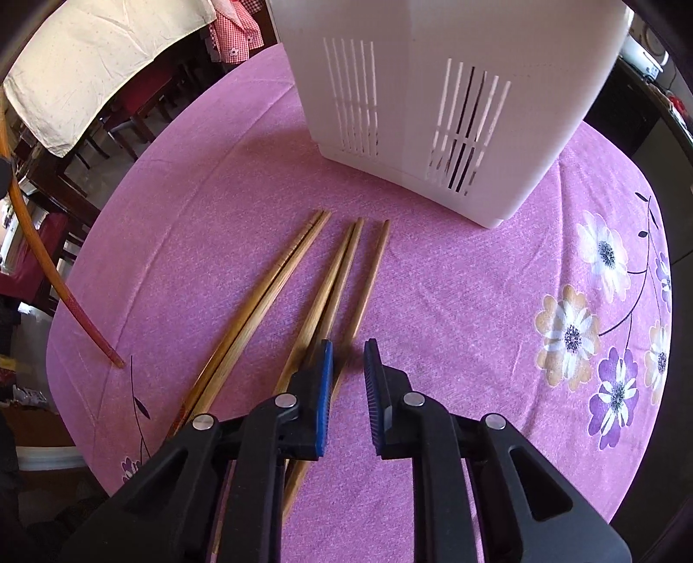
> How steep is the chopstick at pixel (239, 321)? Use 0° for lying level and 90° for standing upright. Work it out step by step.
Ends: upper (321, 209); lower (170, 438)
Axis, lower to upper (right, down, forward): [0.55, -0.81, 0.22]
Up: [-0.10, -0.32, -0.94]
Result: 0°.
